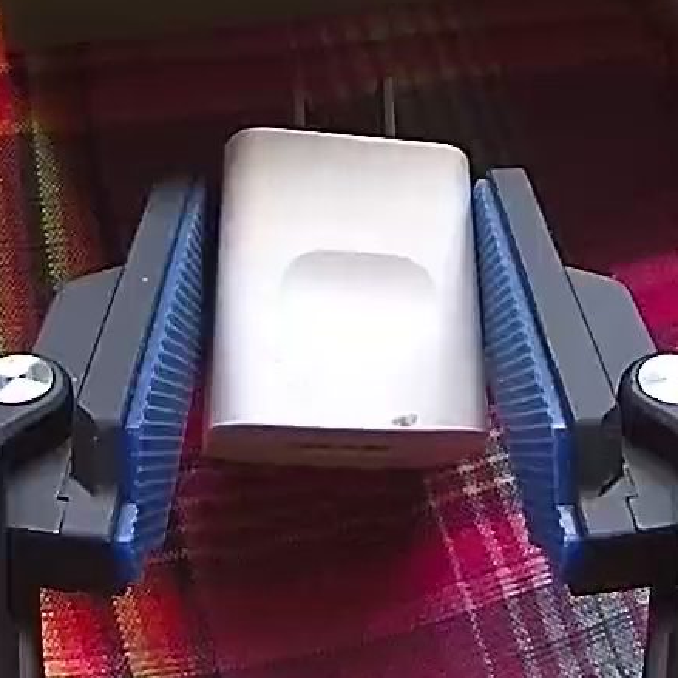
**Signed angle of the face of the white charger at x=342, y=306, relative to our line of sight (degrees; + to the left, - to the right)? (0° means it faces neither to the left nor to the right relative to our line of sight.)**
-9

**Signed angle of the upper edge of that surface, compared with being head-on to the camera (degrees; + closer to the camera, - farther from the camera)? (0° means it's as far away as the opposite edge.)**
-18

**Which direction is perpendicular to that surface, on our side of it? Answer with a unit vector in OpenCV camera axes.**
x=0.14, y=-0.27, z=-0.95

